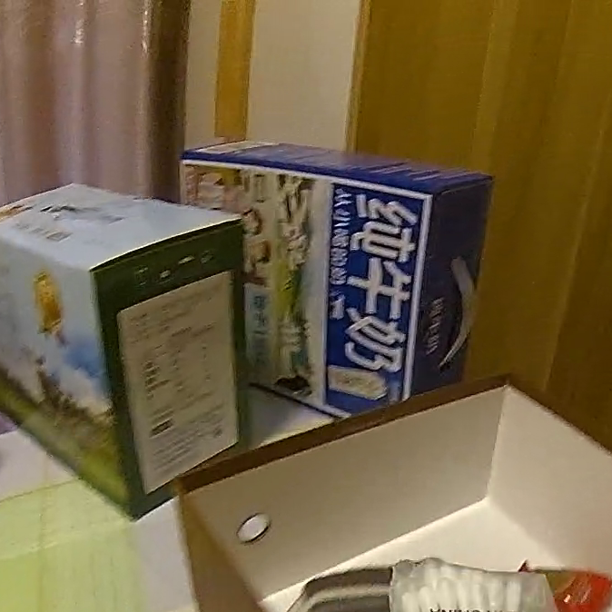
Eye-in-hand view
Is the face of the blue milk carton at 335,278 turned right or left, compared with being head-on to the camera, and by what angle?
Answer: Left by 40 deg.
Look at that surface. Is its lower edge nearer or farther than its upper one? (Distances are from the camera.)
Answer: Farther.
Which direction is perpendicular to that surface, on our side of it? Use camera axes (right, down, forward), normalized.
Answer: (-0.65, 0.28, -0.71)
